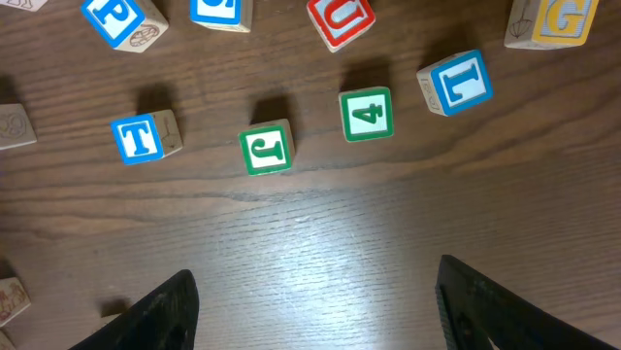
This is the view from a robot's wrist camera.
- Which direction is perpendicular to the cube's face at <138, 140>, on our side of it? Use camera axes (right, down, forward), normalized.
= x=-0.06, y=0.28, z=-0.96
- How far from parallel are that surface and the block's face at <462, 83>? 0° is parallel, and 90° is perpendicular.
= 1°
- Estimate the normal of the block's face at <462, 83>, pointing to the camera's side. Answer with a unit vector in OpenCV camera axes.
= x=-0.06, y=0.27, z=-0.96
